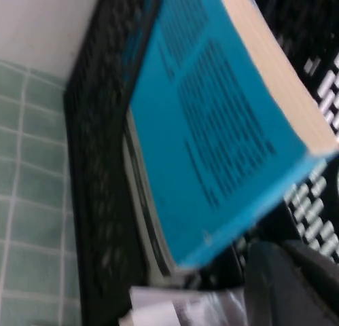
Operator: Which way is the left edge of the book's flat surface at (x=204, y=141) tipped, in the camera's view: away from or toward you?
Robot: Away
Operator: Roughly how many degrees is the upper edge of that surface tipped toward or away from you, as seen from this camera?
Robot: 5° away
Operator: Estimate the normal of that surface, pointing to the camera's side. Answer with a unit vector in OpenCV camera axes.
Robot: x=-0.86, y=-0.03, z=-0.51
